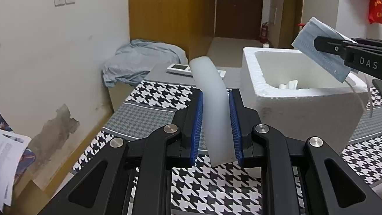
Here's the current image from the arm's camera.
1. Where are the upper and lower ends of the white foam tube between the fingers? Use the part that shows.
204,56 and 225,164
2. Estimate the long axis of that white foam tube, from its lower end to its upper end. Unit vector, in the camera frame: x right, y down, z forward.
(-0.09, -0.87, 0.48)
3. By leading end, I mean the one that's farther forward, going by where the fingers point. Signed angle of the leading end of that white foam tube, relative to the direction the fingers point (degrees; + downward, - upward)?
-28
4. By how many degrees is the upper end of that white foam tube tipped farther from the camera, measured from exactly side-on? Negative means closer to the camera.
29
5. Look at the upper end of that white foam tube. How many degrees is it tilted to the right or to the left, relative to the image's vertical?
11 deg left
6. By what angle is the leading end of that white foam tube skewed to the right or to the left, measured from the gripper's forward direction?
11 deg left
